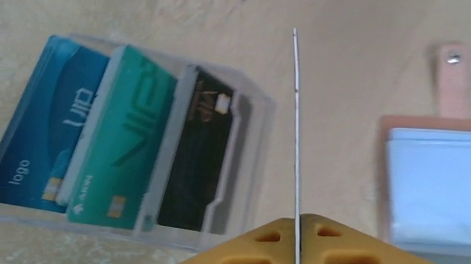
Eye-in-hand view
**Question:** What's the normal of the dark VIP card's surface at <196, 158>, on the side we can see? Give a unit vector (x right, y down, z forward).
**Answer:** [0.70, -0.05, -0.71]

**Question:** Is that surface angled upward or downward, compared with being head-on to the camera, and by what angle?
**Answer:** 0 degrees

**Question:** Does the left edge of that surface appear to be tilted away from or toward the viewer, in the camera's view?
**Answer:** toward

